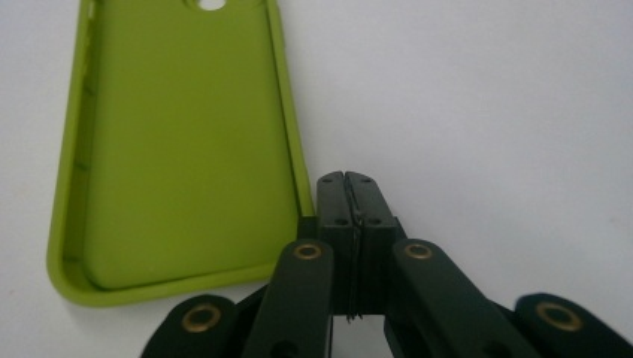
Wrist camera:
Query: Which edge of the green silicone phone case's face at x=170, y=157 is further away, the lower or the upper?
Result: the upper edge
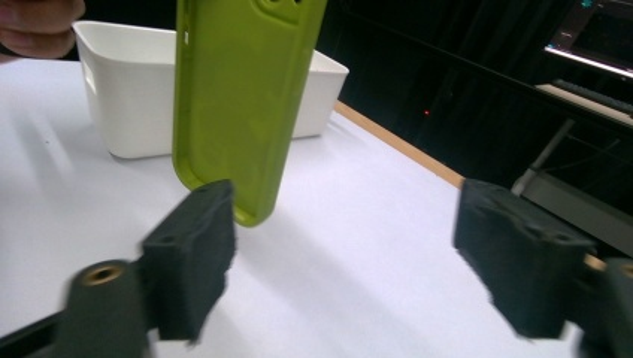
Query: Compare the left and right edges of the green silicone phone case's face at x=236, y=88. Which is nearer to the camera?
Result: the right edge
